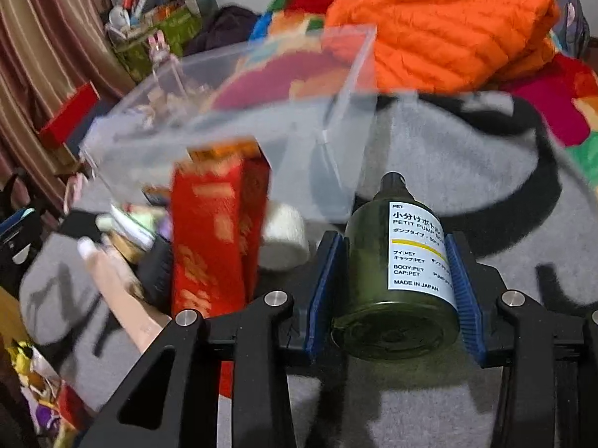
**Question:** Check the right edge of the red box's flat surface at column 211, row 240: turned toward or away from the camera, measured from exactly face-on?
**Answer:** toward

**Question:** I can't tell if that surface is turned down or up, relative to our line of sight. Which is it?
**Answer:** down

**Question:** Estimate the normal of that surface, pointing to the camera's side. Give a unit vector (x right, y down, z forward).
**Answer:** (-0.48, 0.08, -0.87)

